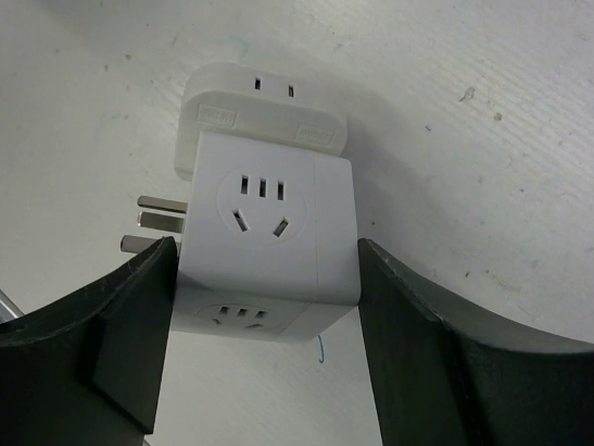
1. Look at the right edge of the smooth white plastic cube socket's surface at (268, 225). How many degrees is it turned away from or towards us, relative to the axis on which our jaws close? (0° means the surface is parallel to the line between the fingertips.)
15 degrees away
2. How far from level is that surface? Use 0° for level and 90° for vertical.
51 degrees
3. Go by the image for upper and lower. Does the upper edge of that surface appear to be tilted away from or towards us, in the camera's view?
away
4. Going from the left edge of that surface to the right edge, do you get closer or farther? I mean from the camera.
farther
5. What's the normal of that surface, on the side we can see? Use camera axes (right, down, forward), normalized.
(0.30, -0.44, -0.85)
